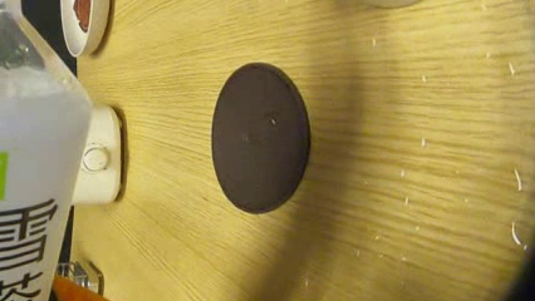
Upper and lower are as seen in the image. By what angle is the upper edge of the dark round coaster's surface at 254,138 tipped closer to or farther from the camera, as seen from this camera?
2° farther from the camera

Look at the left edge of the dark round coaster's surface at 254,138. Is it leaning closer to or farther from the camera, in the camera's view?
farther from the camera

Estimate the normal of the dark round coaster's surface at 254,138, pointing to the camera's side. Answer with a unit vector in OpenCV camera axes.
x=-0.75, y=-0.01, z=-0.66

